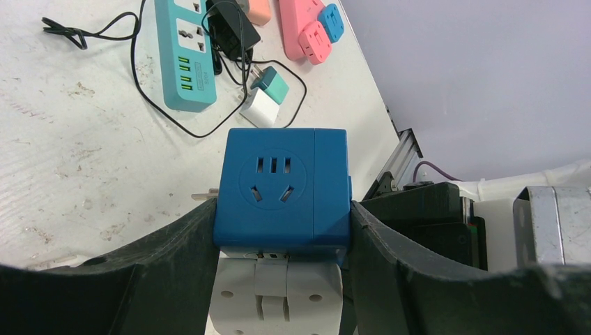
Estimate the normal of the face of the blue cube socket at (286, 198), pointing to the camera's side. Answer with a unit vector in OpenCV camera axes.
[-0.02, -0.48, -0.88]

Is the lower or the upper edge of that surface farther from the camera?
The upper edge

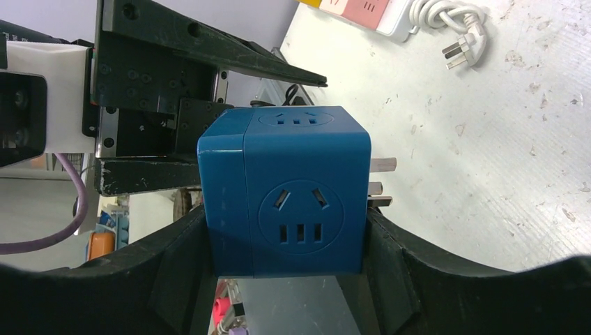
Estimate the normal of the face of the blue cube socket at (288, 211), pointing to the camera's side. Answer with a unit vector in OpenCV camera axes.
[0.05, 0.32, -0.95]

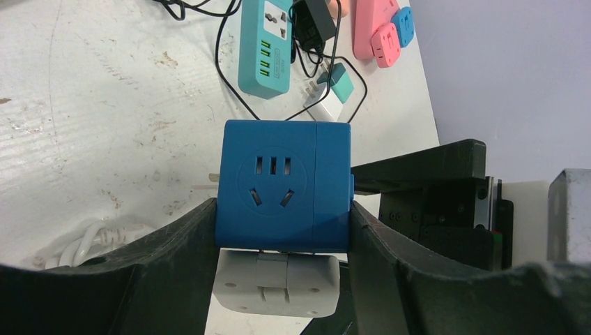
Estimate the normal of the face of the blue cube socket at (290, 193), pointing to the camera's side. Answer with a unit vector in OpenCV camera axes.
[-0.06, -0.29, -0.96]

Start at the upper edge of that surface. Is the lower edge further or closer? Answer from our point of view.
Closer

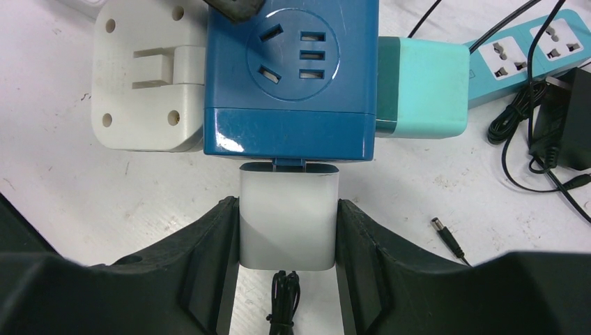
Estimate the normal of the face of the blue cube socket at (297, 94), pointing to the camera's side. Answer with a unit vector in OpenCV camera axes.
[0.00, 0.03, -1.00]

